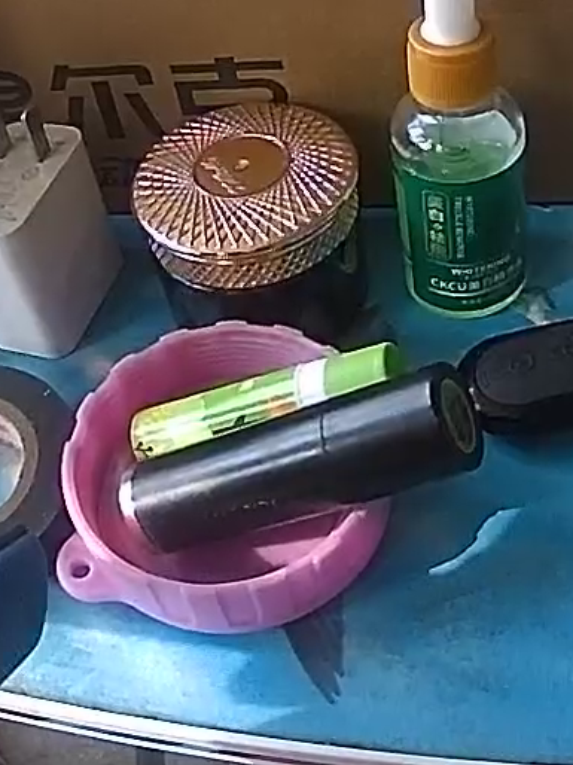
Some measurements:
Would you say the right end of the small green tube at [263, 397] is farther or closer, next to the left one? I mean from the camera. closer
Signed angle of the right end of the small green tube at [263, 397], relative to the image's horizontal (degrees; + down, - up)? -18
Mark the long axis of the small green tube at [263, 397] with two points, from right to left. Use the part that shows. [399, 354] and [128, 440]
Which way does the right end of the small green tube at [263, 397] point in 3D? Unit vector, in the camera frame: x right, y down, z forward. [0.86, -0.28, -0.44]
